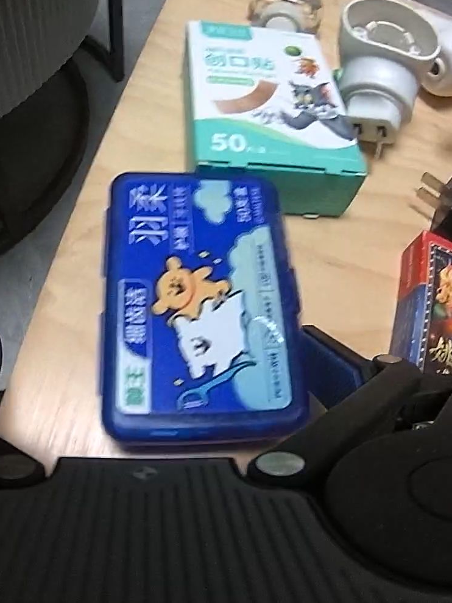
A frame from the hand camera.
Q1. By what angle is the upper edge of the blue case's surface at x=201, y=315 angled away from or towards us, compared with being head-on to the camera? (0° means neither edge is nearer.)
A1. away by 20°

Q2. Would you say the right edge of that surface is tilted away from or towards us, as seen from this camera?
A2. away

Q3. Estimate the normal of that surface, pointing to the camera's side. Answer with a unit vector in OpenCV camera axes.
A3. x=0.19, y=-0.37, z=-0.91

